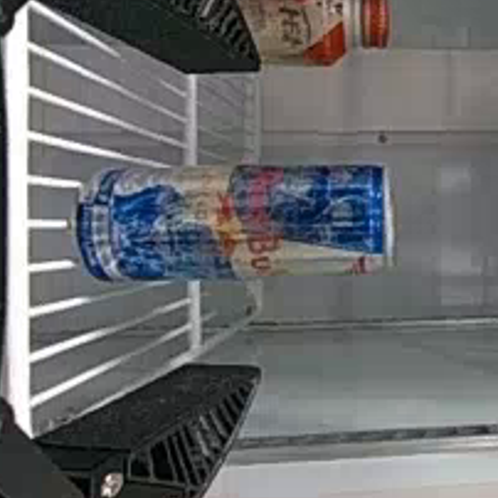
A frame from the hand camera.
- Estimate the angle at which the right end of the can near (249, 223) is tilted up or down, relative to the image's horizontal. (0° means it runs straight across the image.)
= 3° up.
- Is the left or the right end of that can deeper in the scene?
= Left.
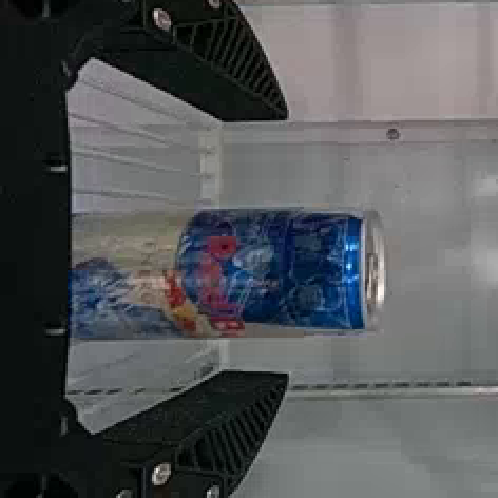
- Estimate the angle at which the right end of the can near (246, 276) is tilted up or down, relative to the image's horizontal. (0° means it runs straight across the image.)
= 2° down.
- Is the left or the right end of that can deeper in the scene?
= Left.
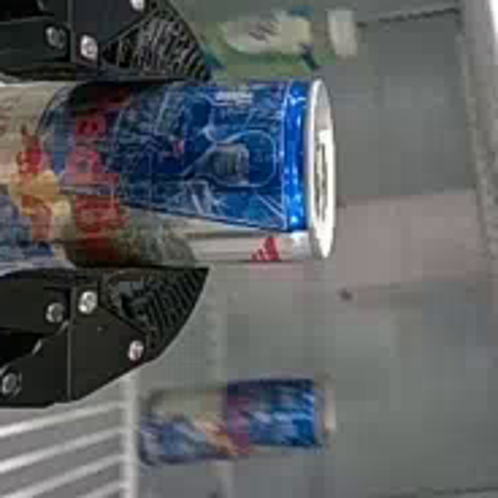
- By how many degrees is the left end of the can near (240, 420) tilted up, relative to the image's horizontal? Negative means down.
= -8
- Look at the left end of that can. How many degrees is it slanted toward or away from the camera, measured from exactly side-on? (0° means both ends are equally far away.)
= 23° away.
